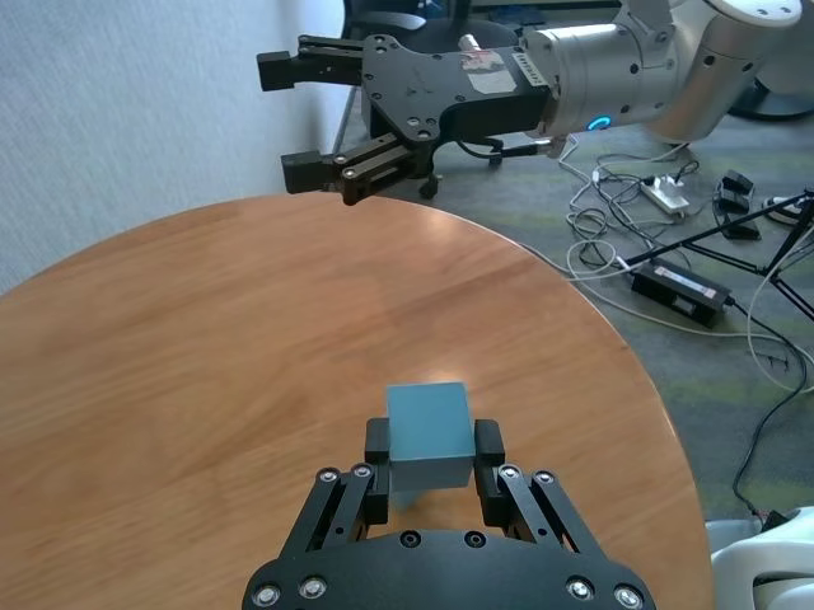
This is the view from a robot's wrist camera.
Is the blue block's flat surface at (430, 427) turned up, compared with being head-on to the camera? yep
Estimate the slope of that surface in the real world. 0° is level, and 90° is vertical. 3°
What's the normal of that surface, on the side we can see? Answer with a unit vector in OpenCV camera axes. [-0.02, -0.72, -0.69]
